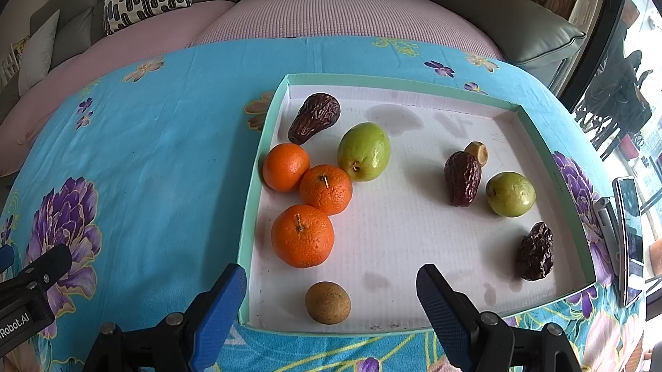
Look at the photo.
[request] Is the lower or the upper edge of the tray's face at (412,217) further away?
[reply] Upper
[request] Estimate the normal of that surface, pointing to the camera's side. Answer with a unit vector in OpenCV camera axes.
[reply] x=0.04, y=-0.57, z=-0.82
